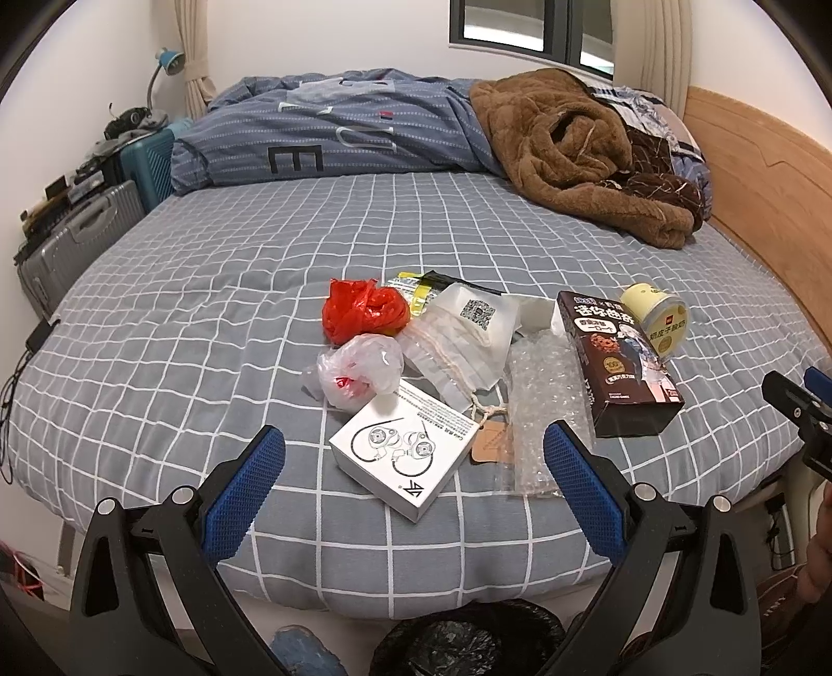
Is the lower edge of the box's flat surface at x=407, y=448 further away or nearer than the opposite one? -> nearer
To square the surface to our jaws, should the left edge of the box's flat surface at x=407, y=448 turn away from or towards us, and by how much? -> turn it away from us by 1 degree
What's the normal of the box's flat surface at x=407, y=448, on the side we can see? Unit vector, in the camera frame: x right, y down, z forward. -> x=0.04, y=-0.73, z=-0.68
